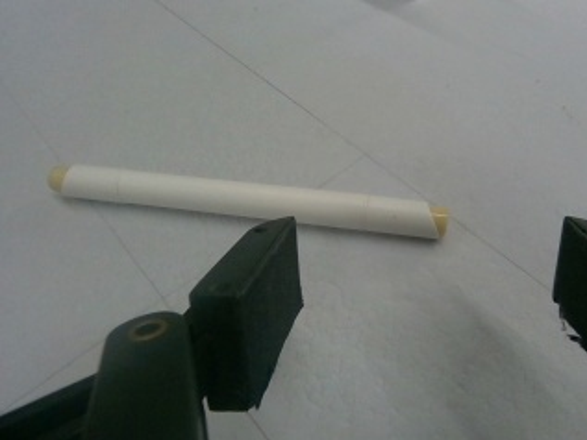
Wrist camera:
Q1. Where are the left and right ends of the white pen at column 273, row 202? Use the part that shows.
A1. column 49, row 177 and column 447, row 222

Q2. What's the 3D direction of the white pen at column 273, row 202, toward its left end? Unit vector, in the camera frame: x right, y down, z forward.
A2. [-0.95, -0.11, 0.28]

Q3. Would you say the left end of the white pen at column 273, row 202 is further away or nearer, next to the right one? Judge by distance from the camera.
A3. Further away

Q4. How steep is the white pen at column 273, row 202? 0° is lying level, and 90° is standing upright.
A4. 0°

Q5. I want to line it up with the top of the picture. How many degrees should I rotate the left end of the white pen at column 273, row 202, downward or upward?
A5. Turn it down by 6°

